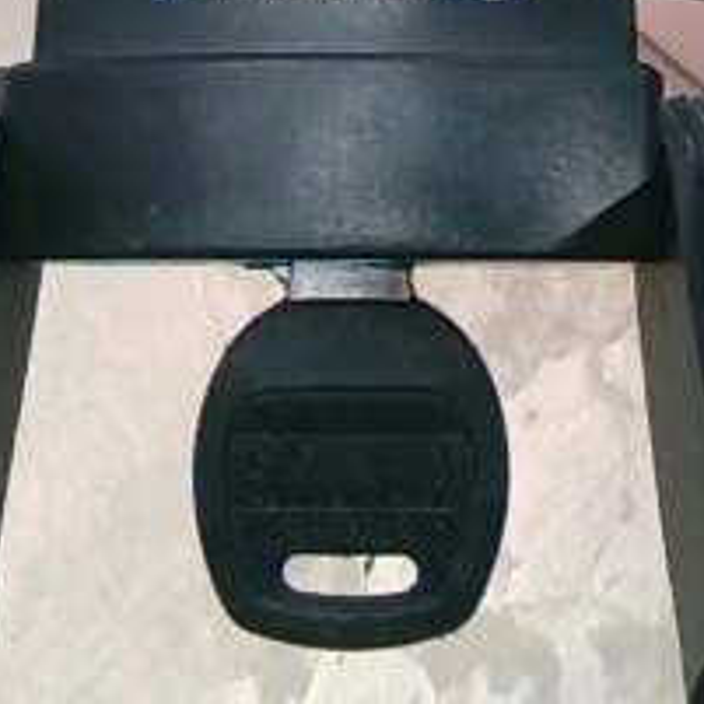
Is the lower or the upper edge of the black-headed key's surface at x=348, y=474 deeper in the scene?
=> the lower edge
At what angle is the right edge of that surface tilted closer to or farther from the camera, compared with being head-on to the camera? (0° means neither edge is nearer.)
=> farther from the camera by 2°
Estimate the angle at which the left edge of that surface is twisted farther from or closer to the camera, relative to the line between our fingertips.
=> closer to the camera by 4°
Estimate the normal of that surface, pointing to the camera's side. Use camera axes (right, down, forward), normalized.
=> (0.03, 0.17, -0.99)
